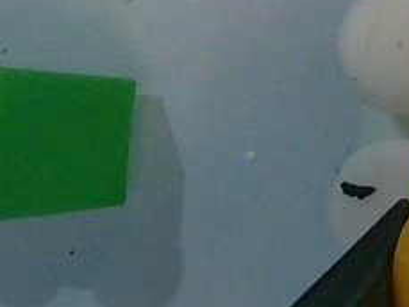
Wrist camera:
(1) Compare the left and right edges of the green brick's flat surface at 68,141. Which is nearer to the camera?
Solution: Left
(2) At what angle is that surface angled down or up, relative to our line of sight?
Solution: 3° down
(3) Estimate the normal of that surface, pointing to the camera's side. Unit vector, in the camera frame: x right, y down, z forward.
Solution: (0.83, 0.04, -0.55)
